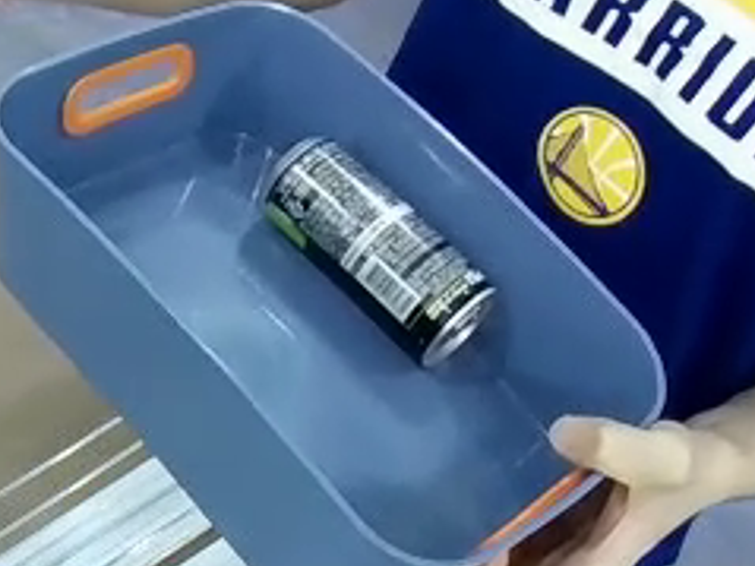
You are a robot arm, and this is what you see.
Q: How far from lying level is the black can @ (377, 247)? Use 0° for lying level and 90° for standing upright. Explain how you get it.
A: Ends: right (470, 338); left (280, 159)
Axis, left to right (right, down, forward): [0.69, 0.67, -0.28]
Up: [0.26, -0.62, -0.74]
Result: 2°
